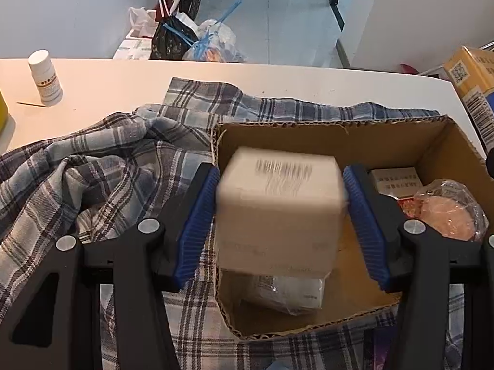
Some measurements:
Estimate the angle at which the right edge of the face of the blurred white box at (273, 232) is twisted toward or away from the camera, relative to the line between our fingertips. Toward the camera by 1 degree.
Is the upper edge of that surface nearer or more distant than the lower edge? Nearer.
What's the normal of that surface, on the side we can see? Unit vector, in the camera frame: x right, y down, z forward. (-0.11, 0.47, -0.88)
